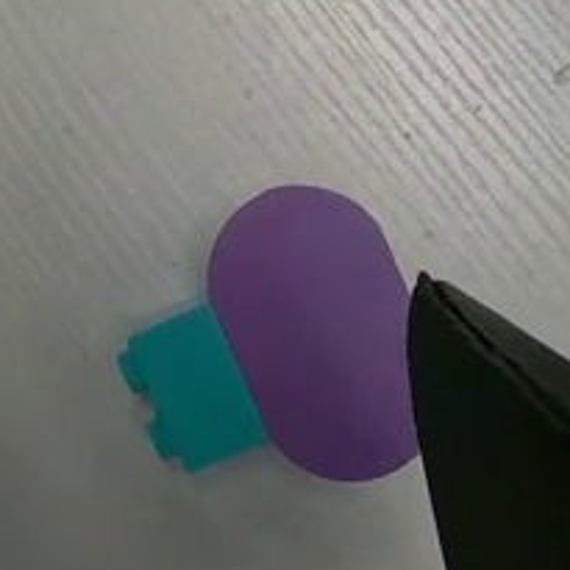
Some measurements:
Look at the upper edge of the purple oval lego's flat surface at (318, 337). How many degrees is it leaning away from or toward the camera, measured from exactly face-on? Toward by 7 degrees.
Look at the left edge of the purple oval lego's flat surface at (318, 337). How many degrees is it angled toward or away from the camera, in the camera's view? Toward by 4 degrees.
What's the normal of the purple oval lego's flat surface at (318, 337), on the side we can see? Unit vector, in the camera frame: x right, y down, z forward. x=0.04, y=0.08, z=-1.00
